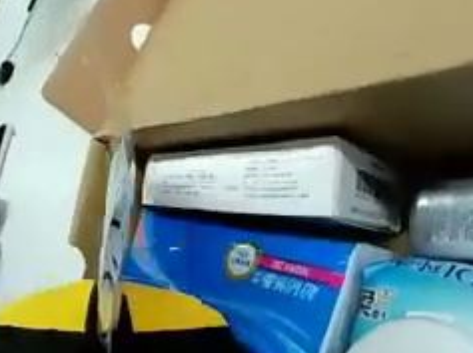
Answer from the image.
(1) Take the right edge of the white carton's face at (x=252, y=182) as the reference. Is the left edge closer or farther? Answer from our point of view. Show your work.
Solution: Normal (right, down, forward): x=-0.68, y=-0.17, z=-0.71
Result: farther
